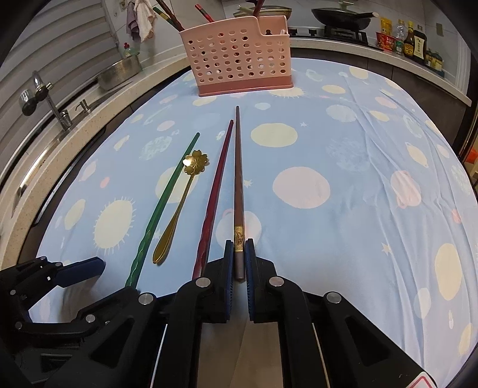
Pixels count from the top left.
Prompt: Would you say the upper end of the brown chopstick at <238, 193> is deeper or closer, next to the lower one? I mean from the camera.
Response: Deeper.

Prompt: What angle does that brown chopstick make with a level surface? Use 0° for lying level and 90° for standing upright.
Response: 2°.

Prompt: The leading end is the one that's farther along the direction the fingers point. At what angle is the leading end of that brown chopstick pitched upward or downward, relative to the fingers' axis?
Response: Upward by 38°.

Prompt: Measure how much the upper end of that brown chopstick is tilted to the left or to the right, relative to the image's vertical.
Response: To the left by 1°.

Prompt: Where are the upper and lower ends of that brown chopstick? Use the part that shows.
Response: <237, 106> and <239, 281>

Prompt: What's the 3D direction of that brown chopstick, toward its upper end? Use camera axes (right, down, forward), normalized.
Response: x=-0.01, y=-0.77, z=0.64

